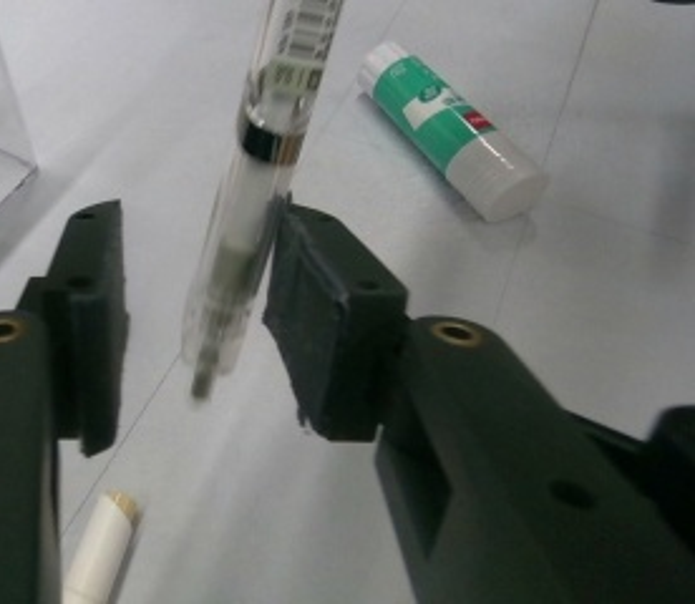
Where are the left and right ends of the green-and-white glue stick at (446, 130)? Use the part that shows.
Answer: (369, 53) and (527, 209)
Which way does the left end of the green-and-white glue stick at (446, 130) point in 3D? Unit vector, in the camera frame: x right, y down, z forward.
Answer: (-0.48, -0.77, 0.41)
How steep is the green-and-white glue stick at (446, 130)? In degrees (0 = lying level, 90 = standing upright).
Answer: 0 degrees
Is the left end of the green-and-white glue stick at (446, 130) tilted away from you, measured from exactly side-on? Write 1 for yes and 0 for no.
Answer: 1
